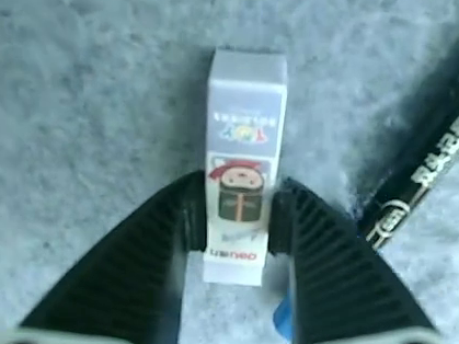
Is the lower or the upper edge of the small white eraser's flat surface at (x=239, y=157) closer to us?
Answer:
the upper edge
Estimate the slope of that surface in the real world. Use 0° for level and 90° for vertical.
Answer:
6 degrees
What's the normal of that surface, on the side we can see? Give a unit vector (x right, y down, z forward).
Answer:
x=-0.08, y=0.71, z=-0.70
